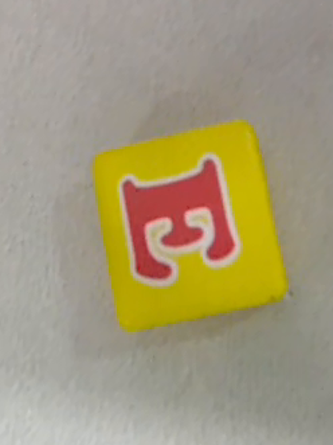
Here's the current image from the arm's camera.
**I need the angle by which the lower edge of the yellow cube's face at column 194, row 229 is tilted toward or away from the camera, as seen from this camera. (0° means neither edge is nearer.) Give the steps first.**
Normal (right, down, forward): x=-0.17, y=-0.05, z=-0.98
Result: 2 degrees toward the camera.

